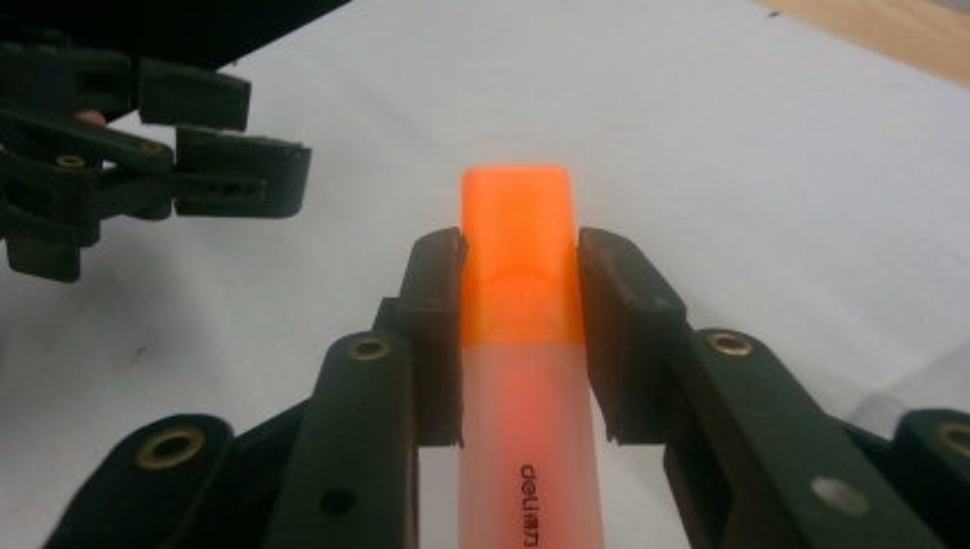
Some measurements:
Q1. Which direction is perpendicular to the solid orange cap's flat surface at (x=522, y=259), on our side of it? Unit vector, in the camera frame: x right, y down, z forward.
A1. x=0.00, y=-0.42, z=-0.91

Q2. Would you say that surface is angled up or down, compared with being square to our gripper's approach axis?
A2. Up

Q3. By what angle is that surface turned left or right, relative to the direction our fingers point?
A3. Left by 1 degree

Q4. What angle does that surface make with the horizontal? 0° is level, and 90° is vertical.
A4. 9 degrees

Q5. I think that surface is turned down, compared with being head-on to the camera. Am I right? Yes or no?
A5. No

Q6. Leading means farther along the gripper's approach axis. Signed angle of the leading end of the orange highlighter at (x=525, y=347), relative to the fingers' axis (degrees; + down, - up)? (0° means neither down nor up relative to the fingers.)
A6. -48

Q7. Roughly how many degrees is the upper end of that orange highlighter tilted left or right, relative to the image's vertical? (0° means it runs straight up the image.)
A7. Left by 1 degree

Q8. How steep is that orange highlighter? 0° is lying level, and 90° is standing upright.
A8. 8 degrees

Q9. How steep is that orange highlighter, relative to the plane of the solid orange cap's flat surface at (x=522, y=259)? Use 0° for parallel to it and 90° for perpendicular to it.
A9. 0 degrees

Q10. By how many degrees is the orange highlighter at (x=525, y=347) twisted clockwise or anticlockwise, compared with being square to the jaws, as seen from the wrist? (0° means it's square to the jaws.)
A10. 0 degrees

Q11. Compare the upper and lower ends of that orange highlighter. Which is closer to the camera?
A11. The lower end

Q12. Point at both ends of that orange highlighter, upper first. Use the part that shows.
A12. (x=520, y=165) and (x=529, y=548)

